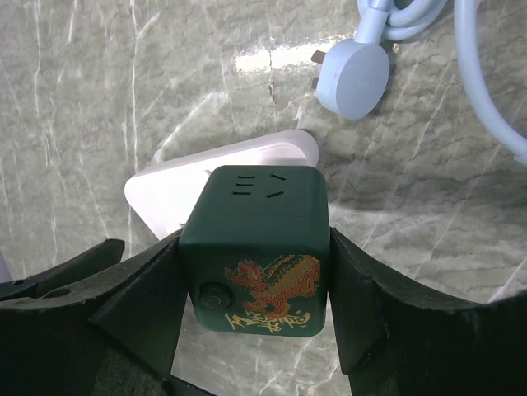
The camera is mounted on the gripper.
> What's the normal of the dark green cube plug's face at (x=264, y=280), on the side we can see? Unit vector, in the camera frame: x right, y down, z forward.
x=-0.10, y=0.52, z=-0.85
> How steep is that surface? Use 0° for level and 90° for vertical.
25 deg.
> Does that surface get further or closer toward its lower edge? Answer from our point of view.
Further.
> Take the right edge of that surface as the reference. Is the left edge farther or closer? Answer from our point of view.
Farther.
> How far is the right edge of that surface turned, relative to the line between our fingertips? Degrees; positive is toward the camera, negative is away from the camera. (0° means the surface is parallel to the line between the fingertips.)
4
